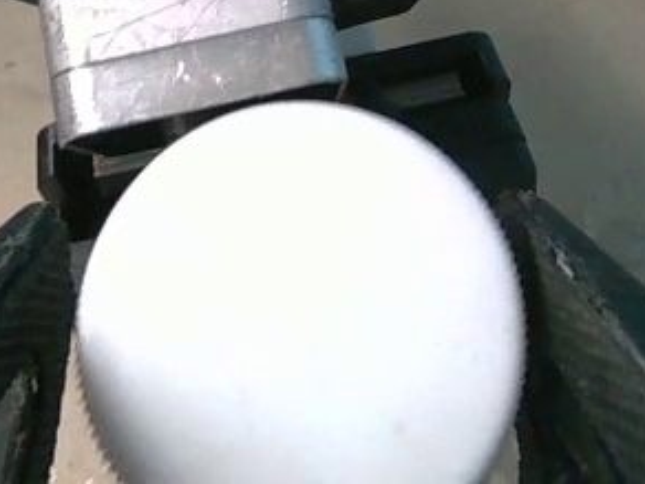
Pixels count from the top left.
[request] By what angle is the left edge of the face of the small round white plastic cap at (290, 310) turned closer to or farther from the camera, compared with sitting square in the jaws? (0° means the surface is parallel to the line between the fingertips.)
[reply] Farther by 1 deg.
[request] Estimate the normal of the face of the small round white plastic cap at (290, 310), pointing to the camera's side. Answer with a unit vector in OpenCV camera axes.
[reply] (0.01, -0.18, -0.98)
